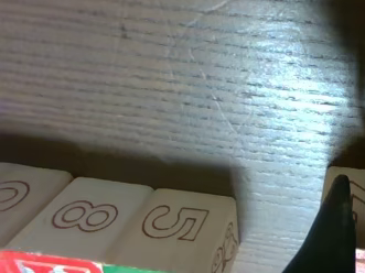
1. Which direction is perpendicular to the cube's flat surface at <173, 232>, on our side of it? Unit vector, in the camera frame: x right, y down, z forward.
[-0.15, -0.76, -0.63]
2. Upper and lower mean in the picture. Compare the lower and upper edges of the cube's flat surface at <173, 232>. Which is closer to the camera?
Lower.
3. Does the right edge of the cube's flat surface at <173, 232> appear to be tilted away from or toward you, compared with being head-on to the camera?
Toward.
